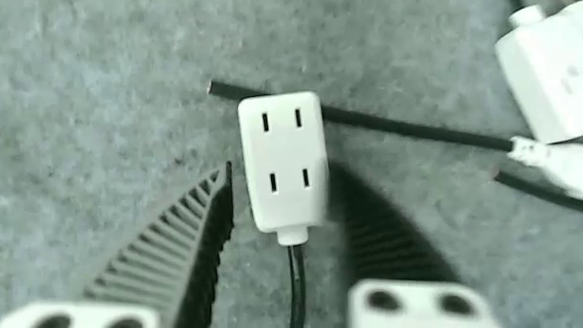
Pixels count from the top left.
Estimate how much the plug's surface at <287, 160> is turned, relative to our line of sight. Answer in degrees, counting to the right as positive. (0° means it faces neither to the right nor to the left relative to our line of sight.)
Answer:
6
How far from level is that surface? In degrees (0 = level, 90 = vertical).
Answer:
4°
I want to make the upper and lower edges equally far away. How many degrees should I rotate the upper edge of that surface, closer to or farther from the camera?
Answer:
turn it farther from the camera by 1°
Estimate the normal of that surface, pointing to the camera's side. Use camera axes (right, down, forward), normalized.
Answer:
(0.11, 0.02, -0.99)
